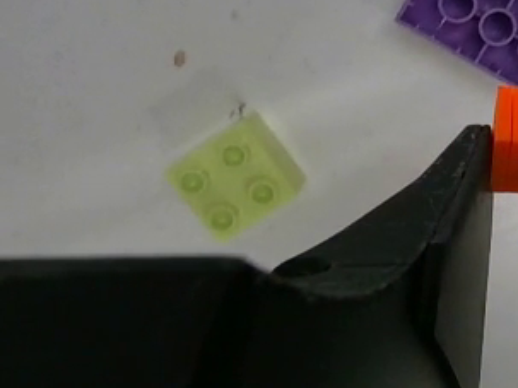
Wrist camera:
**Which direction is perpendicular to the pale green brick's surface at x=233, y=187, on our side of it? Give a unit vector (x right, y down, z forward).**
[-0.22, 0.33, -0.92]

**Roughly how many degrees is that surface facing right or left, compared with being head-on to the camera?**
15 degrees left

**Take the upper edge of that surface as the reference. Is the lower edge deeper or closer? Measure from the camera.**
deeper

